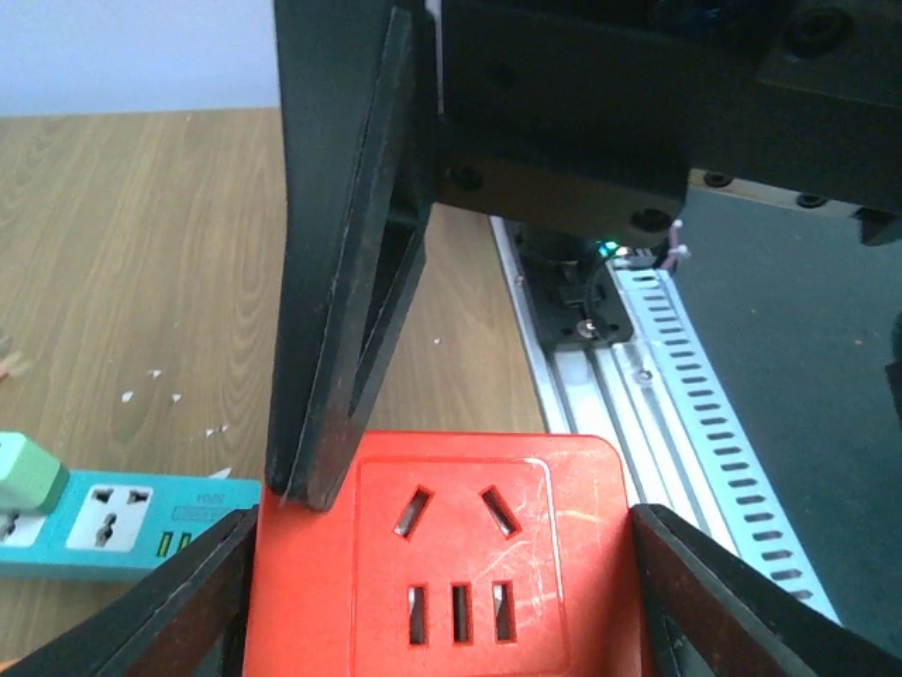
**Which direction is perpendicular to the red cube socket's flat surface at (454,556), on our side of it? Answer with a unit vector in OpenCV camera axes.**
[0.18, -0.45, -0.87]

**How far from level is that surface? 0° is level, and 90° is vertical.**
13°

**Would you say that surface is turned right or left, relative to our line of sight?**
right

